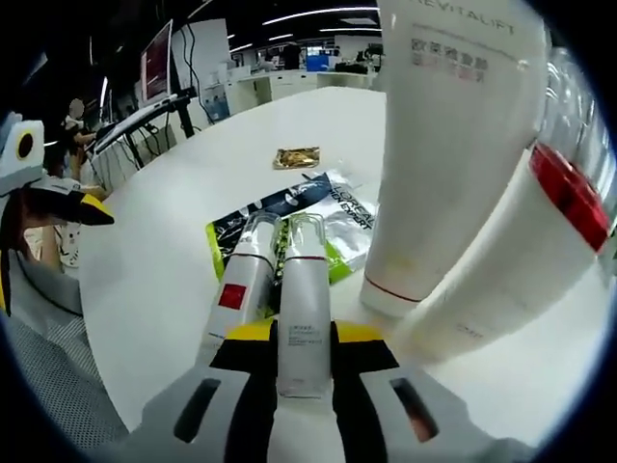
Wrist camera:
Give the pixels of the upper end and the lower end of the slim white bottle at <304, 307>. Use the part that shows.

<306, 213> and <303, 398>

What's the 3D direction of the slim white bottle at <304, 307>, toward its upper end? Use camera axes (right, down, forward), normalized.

[0.00, -0.69, 0.72]

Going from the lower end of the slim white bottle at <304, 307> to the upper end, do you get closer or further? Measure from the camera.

Further

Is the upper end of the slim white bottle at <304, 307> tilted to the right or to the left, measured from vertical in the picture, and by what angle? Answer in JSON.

{"direction": "right", "degrees": 1}

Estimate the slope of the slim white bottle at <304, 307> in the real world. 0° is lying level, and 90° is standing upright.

4°

